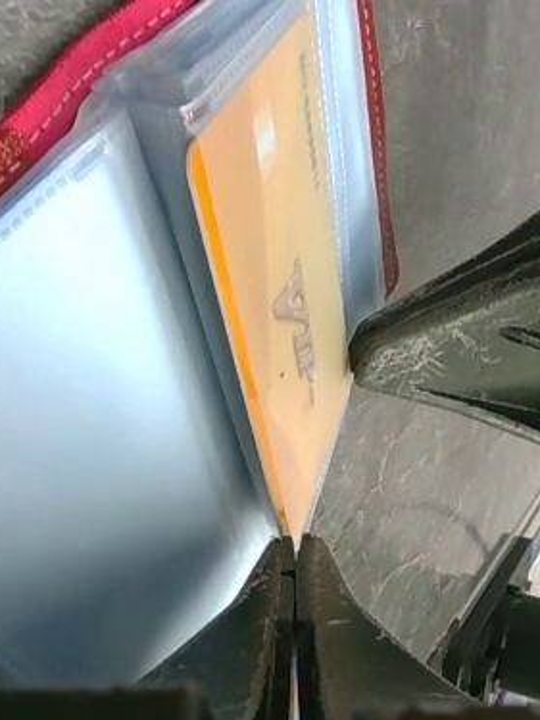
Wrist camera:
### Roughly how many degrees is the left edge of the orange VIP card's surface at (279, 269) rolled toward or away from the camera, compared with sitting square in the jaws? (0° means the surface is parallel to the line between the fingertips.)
70° toward

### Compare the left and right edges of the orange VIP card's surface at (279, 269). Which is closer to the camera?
Left

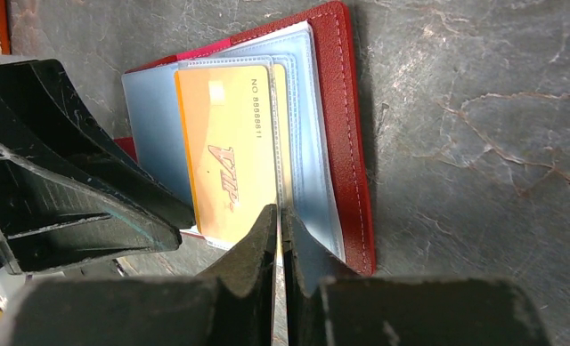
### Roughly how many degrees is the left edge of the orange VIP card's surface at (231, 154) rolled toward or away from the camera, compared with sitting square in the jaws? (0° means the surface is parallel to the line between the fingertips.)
34° away

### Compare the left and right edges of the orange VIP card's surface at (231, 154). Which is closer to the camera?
Right

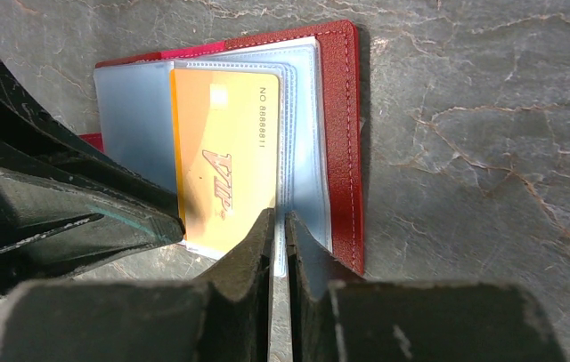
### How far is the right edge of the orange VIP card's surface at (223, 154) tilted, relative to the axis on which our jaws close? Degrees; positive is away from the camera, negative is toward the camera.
-27

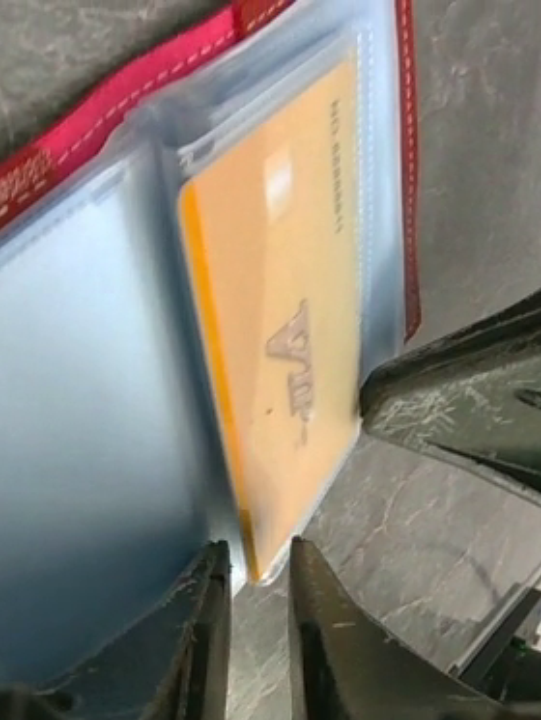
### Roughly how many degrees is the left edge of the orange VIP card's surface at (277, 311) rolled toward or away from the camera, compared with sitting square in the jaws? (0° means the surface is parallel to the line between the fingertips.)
60° toward

